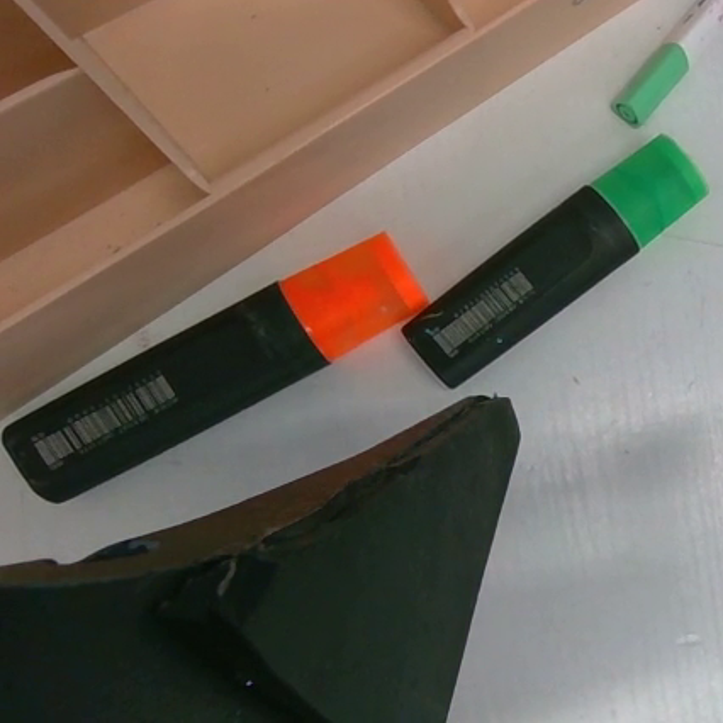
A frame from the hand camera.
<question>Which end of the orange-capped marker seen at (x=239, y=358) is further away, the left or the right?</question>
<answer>the left end</answer>
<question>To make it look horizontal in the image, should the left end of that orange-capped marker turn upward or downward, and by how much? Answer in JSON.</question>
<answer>{"turn": "up", "degrees": 29}</answer>
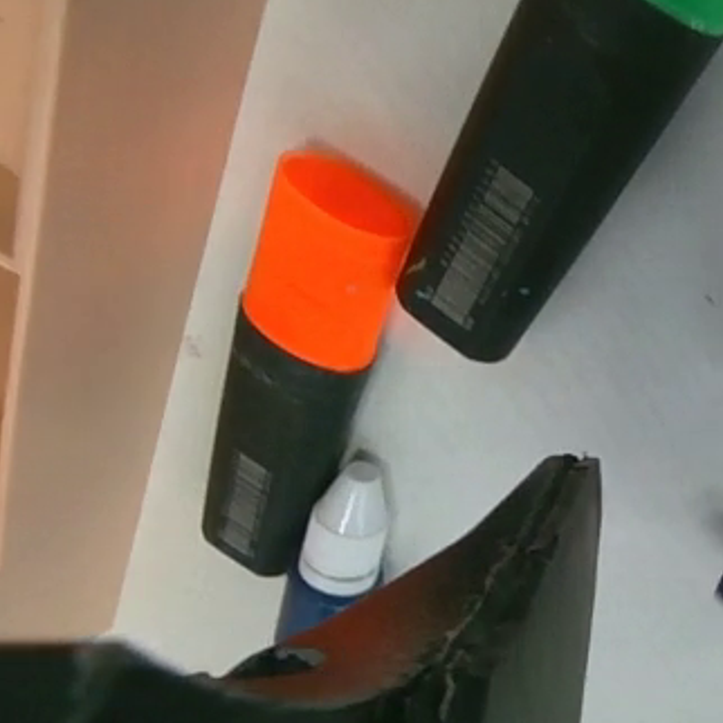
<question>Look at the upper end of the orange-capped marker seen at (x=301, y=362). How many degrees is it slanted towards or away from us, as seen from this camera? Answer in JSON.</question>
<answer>{"direction": "towards", "degrees": 45}</answer>
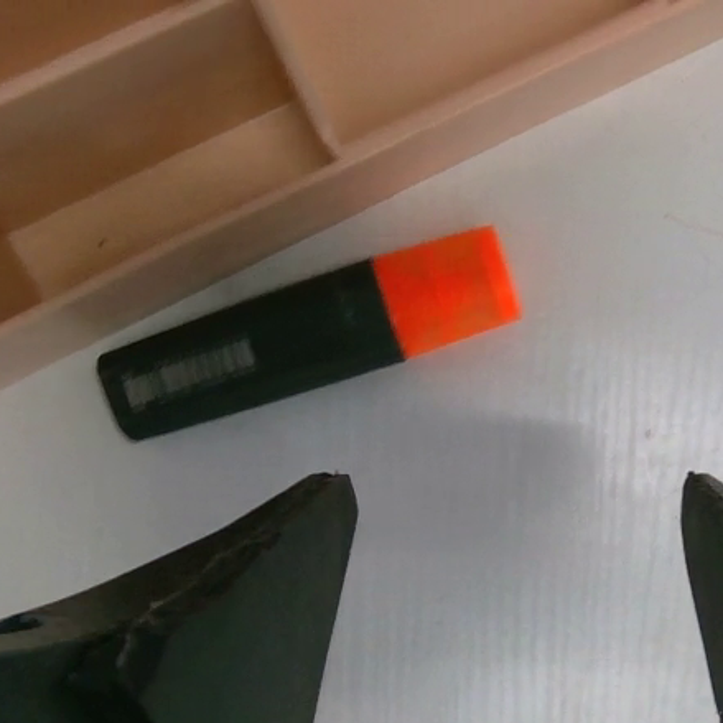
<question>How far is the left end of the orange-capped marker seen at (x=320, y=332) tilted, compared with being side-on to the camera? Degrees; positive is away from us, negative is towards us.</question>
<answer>10</answer>
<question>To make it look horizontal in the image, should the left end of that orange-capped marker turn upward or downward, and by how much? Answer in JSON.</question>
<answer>{"turn": "up", "degrees": 18}</answer>
